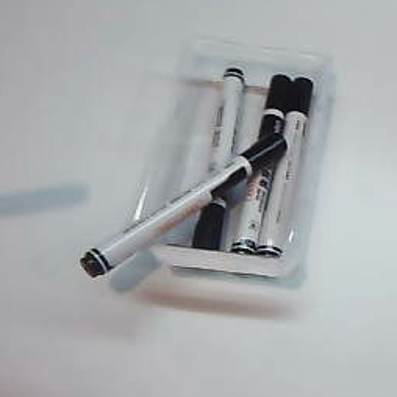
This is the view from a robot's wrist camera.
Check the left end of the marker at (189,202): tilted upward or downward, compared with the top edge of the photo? Down
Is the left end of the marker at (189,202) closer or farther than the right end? Closer
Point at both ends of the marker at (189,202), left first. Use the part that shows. (85,271) and (284,139)
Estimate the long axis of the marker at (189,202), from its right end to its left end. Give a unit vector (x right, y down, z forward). x=-0.76, y=0.52, z=-0.38
